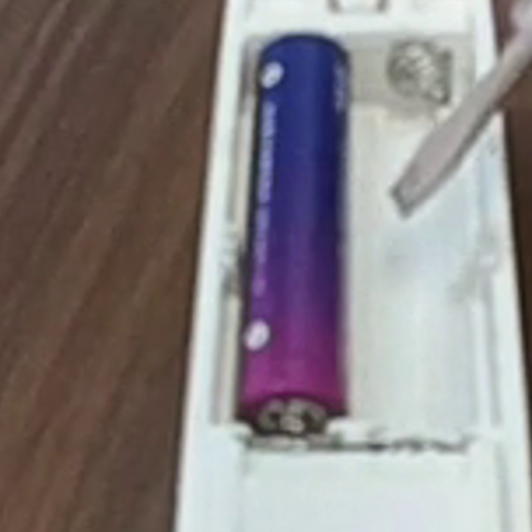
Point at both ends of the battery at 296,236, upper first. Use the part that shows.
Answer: 303,37 and 290,436
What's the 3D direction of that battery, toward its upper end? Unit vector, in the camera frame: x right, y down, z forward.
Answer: x=0.04, y=-0.82, z=0.57
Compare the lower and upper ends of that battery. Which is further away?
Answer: upper
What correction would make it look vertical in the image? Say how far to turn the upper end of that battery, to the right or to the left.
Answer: turn it 2 deg left
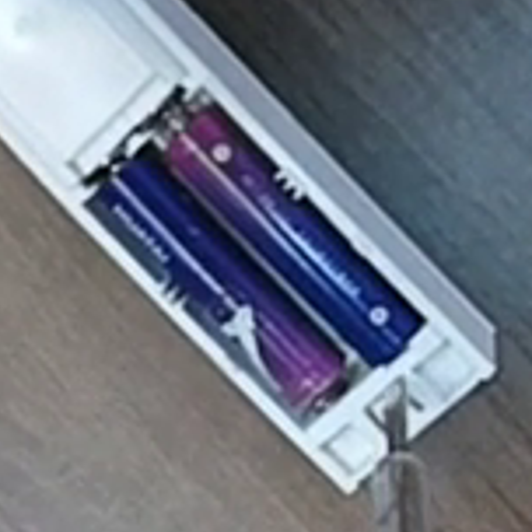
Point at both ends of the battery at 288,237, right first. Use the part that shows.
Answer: 405,350 and 173,123
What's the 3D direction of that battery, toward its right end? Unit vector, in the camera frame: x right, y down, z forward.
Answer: x=0.71, y=0.70, z=0.04
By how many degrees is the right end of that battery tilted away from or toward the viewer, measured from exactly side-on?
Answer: 2 deg away
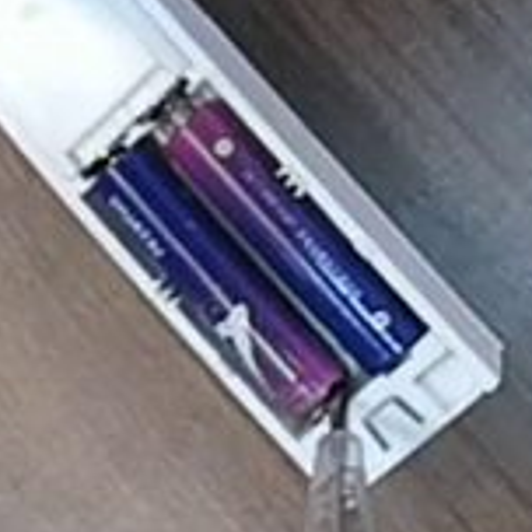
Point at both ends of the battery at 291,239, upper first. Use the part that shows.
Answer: 178,119 and 404,358
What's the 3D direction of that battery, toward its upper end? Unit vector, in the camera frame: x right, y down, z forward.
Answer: x=-0.69, y=-0.73, z=0.00
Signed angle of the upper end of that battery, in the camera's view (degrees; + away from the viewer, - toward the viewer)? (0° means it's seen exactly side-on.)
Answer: 0
